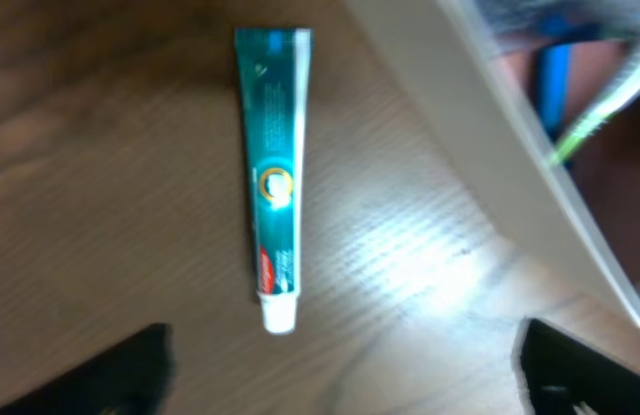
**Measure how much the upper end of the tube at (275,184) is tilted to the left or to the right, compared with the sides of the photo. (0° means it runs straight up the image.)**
1° left

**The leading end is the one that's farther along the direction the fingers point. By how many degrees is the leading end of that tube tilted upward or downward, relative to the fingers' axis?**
75° up

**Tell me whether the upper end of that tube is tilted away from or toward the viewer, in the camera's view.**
Toward

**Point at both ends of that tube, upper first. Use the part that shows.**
(274,27) and (277,334)

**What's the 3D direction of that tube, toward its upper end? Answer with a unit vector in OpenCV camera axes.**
(0.01, -0.98, -0.19)

